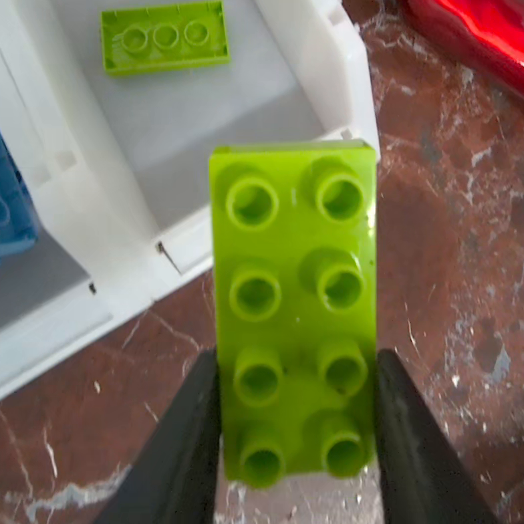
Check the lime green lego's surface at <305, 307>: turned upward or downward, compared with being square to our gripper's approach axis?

upward

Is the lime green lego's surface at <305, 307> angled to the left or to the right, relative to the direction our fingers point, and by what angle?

4° to the right

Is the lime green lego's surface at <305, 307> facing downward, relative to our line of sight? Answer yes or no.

yes

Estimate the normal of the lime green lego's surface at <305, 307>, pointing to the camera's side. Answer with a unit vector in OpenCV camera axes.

(0.01, 0.34, -0.94)

